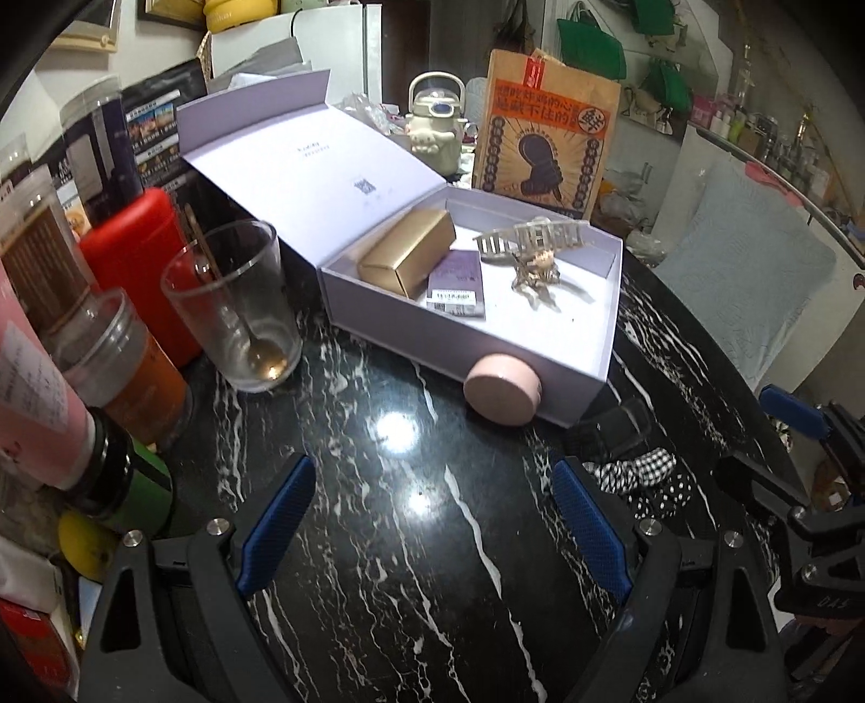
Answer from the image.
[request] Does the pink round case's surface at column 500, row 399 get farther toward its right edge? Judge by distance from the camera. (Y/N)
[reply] N
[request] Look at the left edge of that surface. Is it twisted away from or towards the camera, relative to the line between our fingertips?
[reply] Away
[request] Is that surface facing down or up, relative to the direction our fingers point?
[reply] Down
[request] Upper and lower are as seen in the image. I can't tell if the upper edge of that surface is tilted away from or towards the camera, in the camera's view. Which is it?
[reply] Towards
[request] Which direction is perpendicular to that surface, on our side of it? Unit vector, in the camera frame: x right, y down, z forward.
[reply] (-0.47, 0.65, -0.60)
